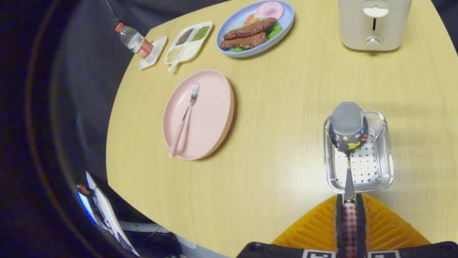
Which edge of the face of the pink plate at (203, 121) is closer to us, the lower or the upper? lower
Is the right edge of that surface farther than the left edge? no
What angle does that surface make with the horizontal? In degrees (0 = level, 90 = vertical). 1 degree
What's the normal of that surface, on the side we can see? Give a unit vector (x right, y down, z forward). x=-0.53, y=-0.26, z=-0.81
